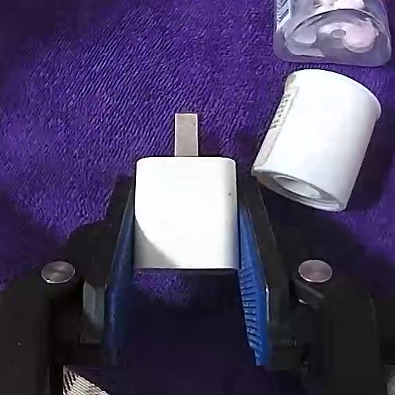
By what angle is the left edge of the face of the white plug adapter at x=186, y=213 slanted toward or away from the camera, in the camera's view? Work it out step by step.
Normal (right, down, forward): x=-0.02, y=-0.18, z=-0.98
Result: Away from the camera by 3°.

